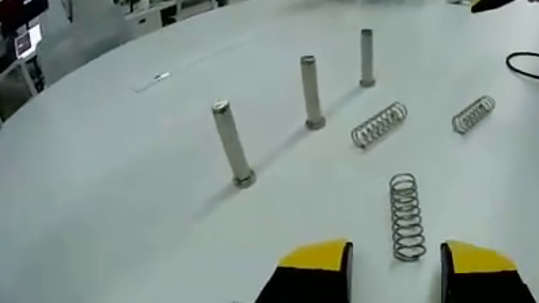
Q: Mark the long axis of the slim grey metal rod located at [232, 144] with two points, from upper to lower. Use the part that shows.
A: [219, 101] and [247, 187]
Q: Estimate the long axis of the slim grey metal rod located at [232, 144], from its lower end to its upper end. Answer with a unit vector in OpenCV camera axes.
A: (-0.21, -0.78, -0.59)
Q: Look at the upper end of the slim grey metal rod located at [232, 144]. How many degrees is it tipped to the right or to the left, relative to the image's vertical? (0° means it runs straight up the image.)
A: Left by 18°
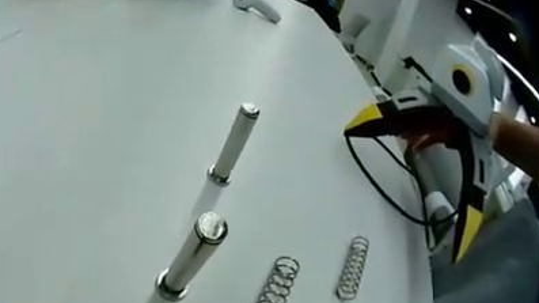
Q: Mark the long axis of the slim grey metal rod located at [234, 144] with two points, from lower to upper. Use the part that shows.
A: [215, 182] and [251, 104]
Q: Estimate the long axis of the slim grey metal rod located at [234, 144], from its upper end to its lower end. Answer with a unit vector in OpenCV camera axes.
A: (-0.44, 0.70, 0.56)
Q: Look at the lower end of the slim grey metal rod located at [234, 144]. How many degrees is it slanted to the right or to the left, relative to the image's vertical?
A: Left by 25°
